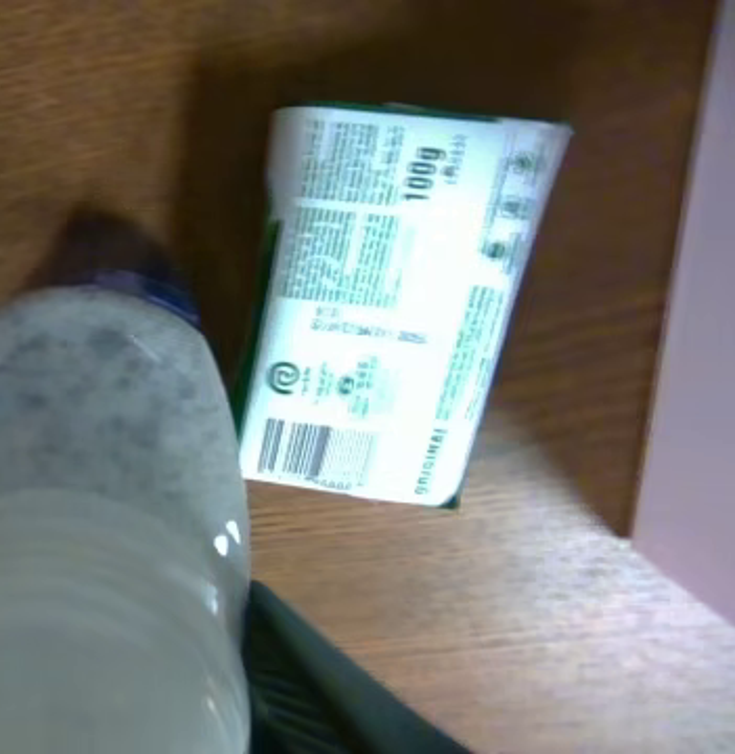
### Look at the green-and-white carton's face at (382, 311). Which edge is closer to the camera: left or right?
Left

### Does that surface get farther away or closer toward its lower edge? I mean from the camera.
Farther away

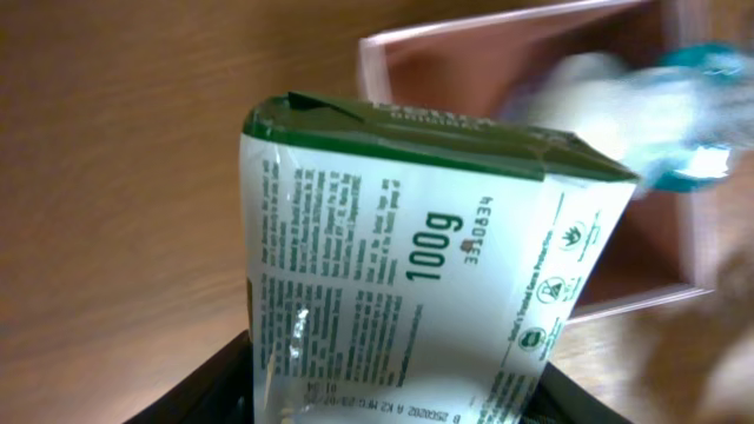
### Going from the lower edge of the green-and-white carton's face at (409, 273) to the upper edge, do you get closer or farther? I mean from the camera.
Closer

